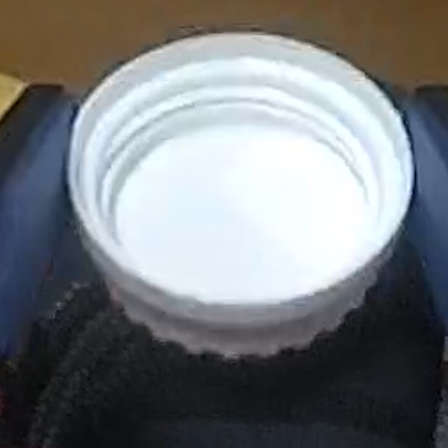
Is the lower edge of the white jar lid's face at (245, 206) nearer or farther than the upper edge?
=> Nearer
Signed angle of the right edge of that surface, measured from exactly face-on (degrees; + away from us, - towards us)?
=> -4
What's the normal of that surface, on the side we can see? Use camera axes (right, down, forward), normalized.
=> [-0.07, -0.50, -0.86]
